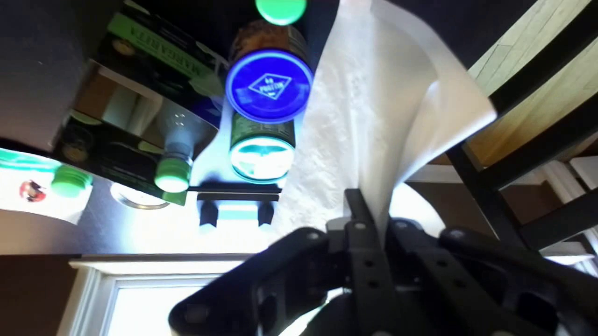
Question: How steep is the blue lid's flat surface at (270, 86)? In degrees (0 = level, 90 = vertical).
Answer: 6°.

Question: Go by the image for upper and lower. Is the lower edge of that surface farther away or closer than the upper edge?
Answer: Farther away.

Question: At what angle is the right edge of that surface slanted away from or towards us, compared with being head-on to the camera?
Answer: 3° away.

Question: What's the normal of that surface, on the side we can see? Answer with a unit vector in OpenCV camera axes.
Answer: (0.11, 0.70, -0.71)

